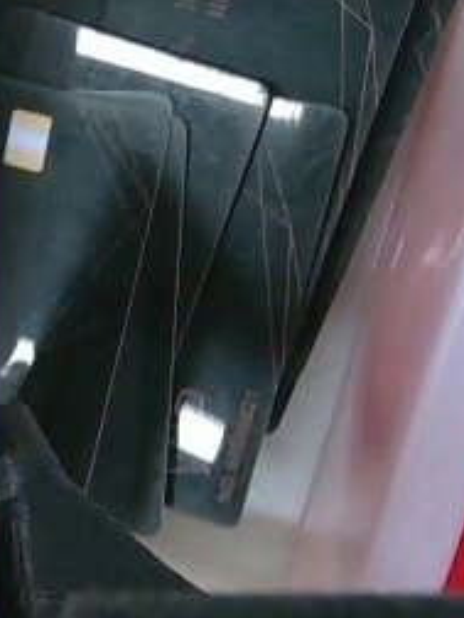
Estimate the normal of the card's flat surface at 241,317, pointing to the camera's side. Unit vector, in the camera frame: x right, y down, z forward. [-0.02, 0.19, -0.98]
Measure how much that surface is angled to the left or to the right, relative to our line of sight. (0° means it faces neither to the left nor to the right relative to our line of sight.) to the left by 1 deg
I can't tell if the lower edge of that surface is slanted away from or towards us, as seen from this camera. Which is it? away from us
